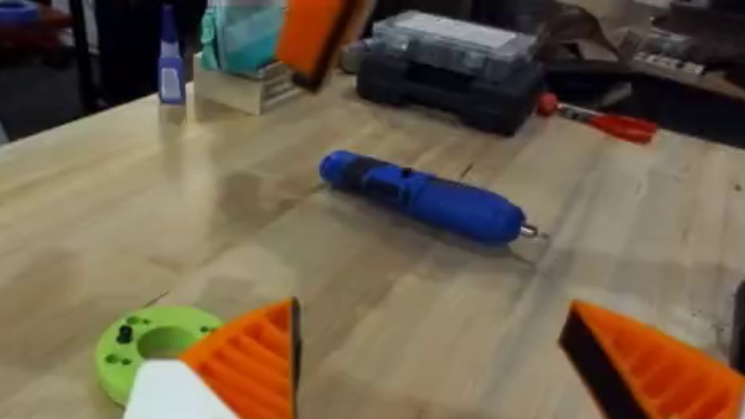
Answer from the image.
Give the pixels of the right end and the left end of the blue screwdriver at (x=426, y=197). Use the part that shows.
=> (x=538, y=237) and (x=322, y=160)
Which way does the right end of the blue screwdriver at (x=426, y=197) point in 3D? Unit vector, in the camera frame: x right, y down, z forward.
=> [0.86, 0.34, -0.38]
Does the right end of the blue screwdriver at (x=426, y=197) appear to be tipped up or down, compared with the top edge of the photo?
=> down
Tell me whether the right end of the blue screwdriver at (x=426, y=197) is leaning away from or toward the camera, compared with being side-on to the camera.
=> toward the camera
